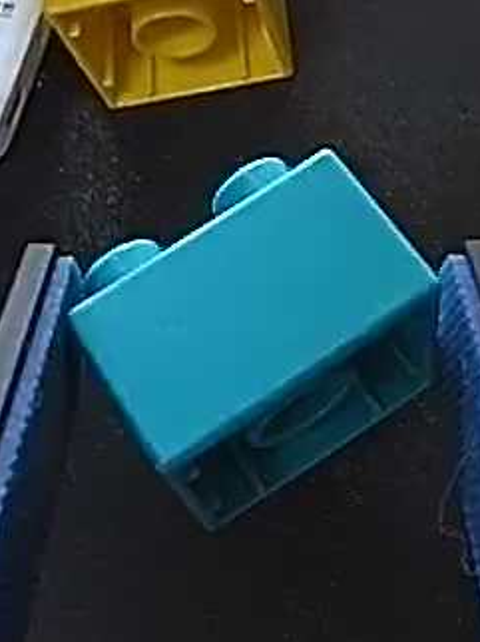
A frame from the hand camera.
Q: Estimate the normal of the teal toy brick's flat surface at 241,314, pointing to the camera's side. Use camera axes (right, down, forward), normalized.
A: x=-0.12, y=-0.25, z=-0.96
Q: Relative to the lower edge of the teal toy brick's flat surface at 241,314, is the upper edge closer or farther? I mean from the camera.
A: Farther
